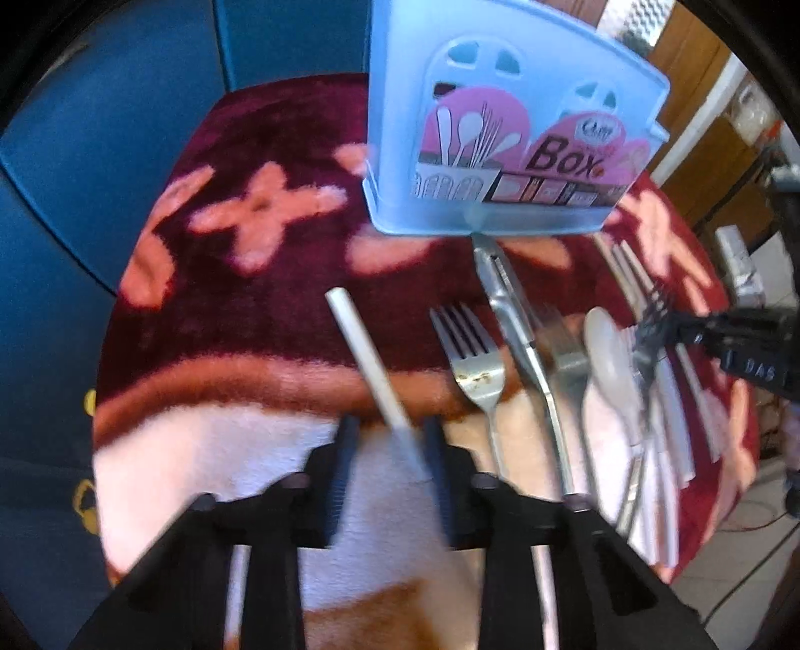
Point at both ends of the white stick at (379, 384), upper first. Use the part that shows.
(333, 288) and (427, 479)
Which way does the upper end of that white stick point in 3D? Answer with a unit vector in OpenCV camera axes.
x=-0.45, y=-0.83, z=0.33
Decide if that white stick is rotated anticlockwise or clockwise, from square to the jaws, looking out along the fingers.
Anticlockwise
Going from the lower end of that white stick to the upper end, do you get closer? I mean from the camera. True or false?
False
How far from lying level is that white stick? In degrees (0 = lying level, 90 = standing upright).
1 deg
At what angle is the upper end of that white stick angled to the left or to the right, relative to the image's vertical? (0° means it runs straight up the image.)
To the left by 26 deg
